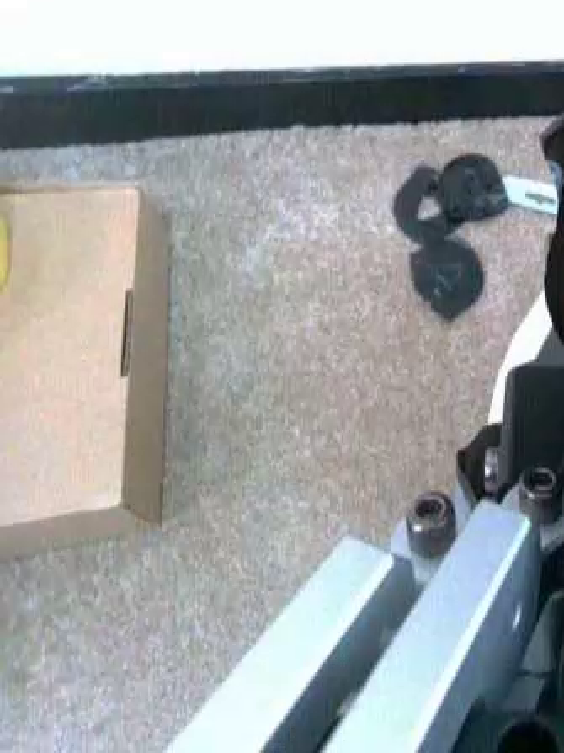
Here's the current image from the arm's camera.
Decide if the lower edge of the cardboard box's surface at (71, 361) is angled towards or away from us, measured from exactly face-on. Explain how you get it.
Normal (right, down, forward): x=-0.18, y=-0.36, z=-0.92
Result: Towards us
